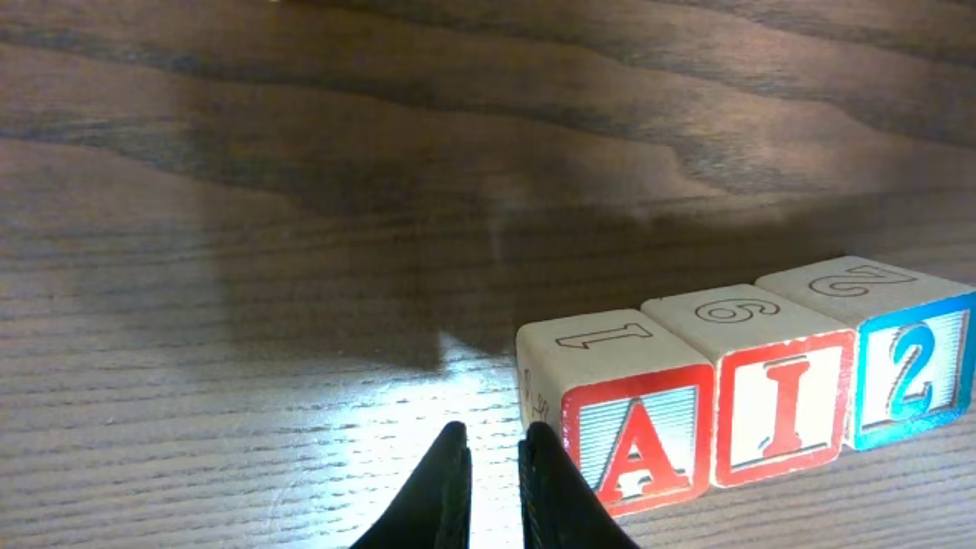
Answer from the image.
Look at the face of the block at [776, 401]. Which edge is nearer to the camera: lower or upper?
The upper edge.
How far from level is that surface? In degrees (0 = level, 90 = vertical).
1°.
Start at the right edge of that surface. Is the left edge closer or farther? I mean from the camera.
Closer.
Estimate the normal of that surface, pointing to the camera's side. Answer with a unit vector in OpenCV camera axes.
[0.19, 0.25, -0.95]
